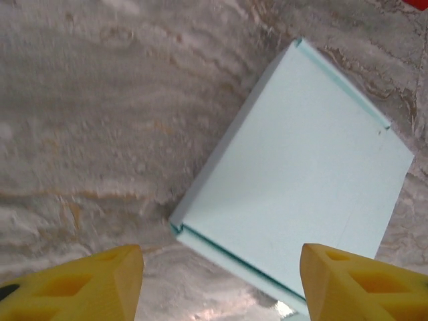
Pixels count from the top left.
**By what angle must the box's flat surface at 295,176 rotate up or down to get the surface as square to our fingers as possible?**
Turn it 30° down

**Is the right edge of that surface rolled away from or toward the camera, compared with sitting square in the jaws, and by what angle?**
20° away from the camera

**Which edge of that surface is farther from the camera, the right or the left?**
The right edge

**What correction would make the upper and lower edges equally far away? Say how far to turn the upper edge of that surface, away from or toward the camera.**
Turn it 2° toward the camera

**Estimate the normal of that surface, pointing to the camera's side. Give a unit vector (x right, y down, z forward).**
(0.32, -0.08, -0.95)

